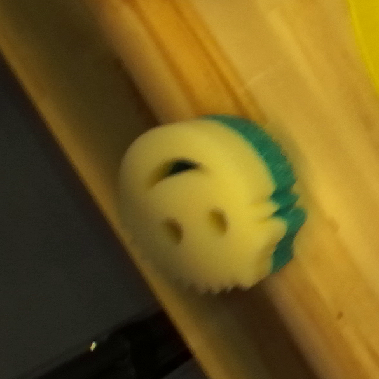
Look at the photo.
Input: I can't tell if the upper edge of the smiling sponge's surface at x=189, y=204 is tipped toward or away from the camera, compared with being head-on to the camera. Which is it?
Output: toward
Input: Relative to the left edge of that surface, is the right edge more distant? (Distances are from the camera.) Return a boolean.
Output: false
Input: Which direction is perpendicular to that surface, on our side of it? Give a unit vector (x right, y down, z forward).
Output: x=-0.65, y=0.27, z=-0.71
